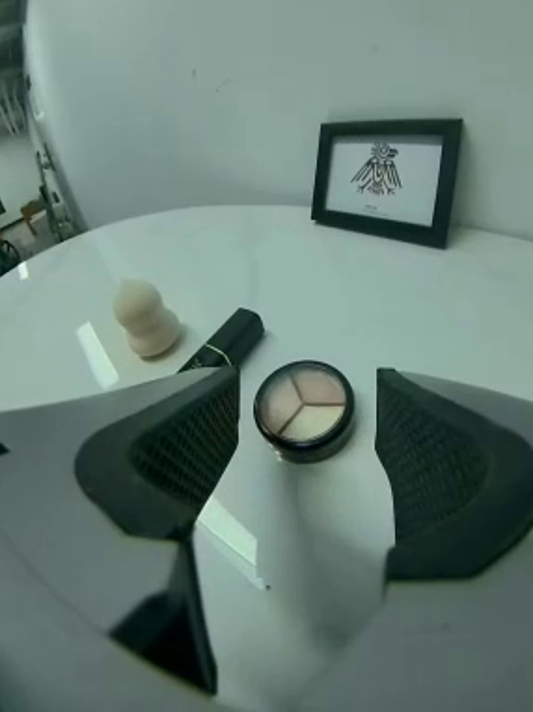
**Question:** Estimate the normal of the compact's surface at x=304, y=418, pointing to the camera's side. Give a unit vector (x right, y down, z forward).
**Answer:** x=-0.28, y=-0.53, z=-0.80

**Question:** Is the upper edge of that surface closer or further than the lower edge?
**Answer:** Further

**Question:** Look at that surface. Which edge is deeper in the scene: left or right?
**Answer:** Left

